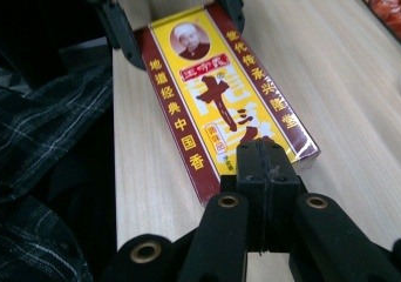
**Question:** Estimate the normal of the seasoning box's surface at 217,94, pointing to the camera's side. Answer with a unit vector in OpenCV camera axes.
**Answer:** x=-0.19, y=-0.41, z=-0.89

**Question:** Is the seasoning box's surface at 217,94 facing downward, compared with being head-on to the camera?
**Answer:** No.

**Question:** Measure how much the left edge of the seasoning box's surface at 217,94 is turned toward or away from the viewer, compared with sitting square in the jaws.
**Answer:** 5° away from the viewer.

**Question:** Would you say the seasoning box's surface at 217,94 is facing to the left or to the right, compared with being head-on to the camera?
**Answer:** To the left.

